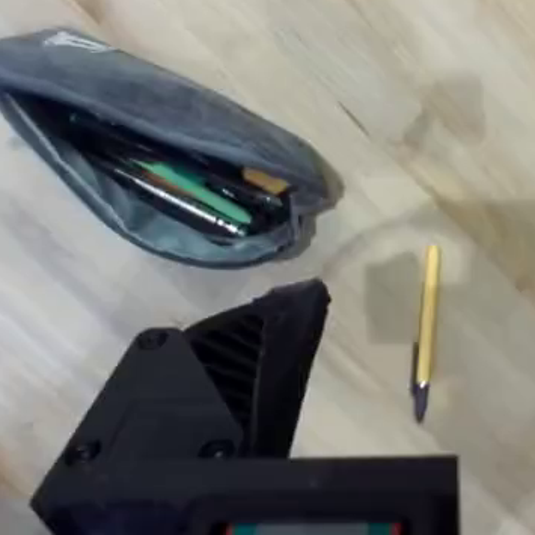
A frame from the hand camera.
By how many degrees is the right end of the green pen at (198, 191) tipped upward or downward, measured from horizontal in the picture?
31° down
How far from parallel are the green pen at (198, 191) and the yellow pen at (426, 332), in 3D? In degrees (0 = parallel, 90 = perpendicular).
63°
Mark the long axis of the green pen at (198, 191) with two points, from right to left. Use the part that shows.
(251, 222) and (140, 156)
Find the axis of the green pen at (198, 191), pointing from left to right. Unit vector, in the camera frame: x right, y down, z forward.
x=0.85, y=0.52, z=-0.03
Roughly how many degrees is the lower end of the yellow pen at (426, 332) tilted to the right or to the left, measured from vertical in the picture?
6° left
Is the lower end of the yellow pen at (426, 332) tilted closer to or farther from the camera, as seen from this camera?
farther
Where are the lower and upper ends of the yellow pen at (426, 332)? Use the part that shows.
(417, 422) and (435, 246)
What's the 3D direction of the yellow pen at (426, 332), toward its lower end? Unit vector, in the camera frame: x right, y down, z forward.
x=-0.07, y=0.99, z=0.12
